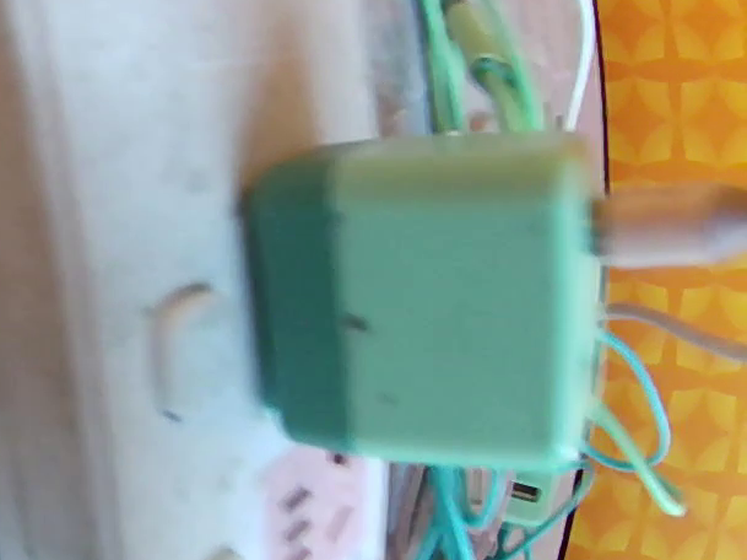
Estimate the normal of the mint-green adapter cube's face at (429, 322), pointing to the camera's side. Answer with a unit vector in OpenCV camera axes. (-0.19, 0.36, -0.91)
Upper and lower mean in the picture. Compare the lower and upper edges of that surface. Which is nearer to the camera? The upper edge.
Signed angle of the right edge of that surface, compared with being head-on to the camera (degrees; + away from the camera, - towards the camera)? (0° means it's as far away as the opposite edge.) -8
